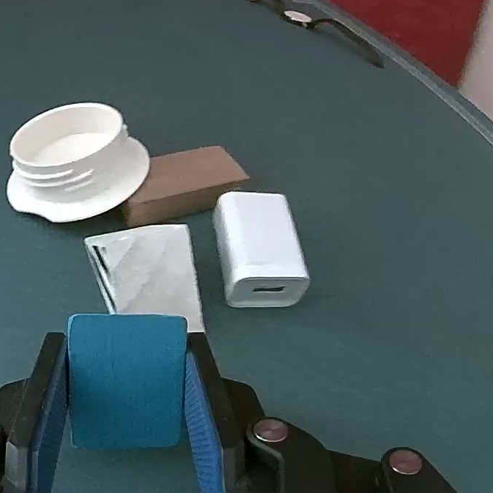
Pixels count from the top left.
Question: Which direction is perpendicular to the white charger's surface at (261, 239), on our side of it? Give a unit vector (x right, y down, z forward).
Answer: (0.19, -0.61, -0.77)

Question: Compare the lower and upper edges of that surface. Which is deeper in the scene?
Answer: Upper.

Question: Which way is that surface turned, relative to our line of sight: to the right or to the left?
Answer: Right.

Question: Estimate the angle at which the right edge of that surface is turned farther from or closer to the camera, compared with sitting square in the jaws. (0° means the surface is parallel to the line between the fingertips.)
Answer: Closer by 1 degree.

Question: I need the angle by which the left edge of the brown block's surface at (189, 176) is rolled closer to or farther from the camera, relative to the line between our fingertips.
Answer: Closer by 3 degrees.

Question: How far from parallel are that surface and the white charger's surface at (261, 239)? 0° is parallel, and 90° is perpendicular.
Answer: 5 degrees.

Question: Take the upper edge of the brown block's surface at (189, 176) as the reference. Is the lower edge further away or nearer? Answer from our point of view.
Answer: Nearer.

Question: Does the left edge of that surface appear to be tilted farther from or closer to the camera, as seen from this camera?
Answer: Closer.

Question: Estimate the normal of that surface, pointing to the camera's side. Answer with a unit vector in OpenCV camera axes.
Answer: (0.26, -0.65, -0.72)

